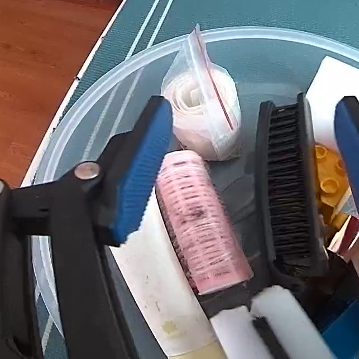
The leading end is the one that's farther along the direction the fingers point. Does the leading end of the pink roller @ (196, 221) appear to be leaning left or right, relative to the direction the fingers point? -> left
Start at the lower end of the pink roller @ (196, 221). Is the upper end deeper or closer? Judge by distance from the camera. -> deeper
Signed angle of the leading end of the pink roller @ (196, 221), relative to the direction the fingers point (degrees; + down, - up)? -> -25
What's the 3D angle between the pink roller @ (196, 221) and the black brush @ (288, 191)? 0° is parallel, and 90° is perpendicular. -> 22°
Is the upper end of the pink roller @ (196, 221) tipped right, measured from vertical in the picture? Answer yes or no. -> no
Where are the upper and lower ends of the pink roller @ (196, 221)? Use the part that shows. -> (173, 151) and (222, 289)
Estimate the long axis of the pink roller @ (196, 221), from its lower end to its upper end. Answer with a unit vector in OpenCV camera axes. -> x=-0.25, y=-0.88, z=0.41
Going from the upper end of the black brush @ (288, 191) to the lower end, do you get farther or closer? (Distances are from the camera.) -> closer
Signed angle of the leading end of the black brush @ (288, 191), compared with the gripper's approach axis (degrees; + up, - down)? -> 29
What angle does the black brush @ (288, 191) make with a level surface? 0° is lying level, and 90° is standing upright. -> 3°
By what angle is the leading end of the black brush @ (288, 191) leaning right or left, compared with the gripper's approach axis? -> 0°
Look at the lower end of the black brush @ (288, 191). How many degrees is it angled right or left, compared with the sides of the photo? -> 3° right
